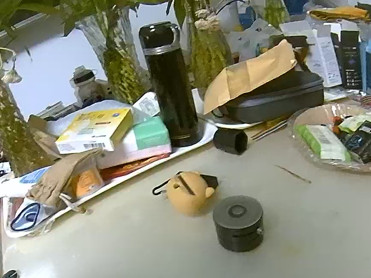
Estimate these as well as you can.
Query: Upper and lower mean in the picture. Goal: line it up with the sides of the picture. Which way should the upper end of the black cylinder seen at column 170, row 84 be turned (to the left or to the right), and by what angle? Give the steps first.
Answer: Ends: upper column 154, row 23; lower column 185, row 146
Result: Turn it 14 degrees right.
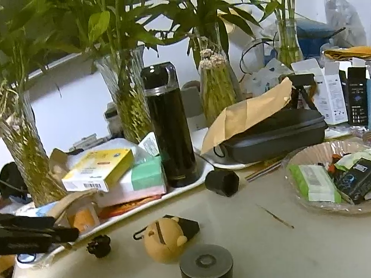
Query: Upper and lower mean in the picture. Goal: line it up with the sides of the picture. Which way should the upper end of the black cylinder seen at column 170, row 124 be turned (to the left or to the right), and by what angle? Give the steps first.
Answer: Ends: upper column 157, row 64; lower column 185, row 185
Result: Turn it 13 degrees right.
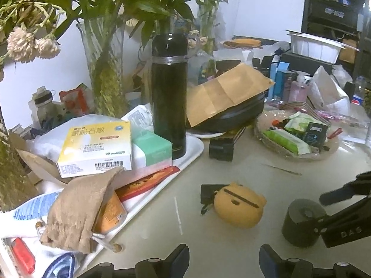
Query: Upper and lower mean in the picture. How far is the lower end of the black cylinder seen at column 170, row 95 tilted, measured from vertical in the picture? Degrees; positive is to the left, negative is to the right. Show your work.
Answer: Ends: lower column 174, row 159; upper column 168, row 33
Result: -3
